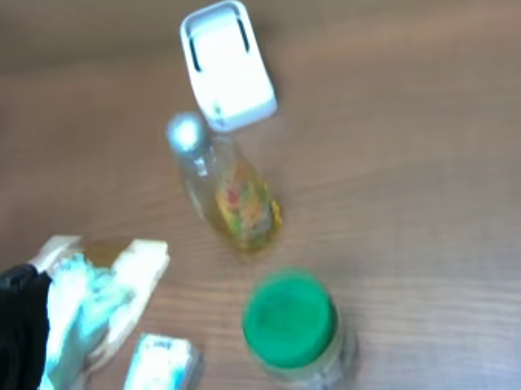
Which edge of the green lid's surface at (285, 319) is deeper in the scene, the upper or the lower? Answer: The upper edge
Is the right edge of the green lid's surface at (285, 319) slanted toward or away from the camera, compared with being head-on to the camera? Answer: Toward the camera
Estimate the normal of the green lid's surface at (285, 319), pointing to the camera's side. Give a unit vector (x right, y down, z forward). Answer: x=-0.34, y=-0.53, z=-0.77
